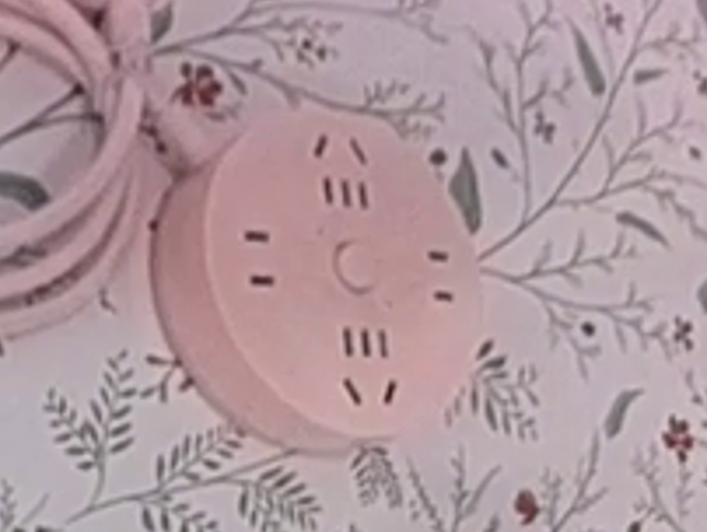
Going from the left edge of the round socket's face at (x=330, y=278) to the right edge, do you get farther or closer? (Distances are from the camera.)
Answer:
farther
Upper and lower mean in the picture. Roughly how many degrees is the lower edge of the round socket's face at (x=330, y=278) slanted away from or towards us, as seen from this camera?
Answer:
19° towards
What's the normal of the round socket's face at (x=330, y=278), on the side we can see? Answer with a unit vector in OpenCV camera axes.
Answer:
[0.62, -0.26, -0.74]
